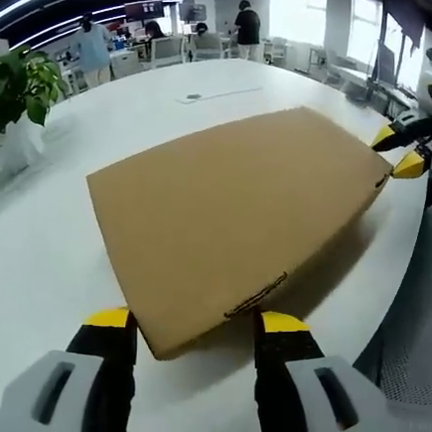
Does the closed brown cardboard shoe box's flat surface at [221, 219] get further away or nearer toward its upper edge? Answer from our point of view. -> Further away.
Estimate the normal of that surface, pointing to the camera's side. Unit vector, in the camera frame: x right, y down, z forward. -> (0.01, -0.61, -0.79)
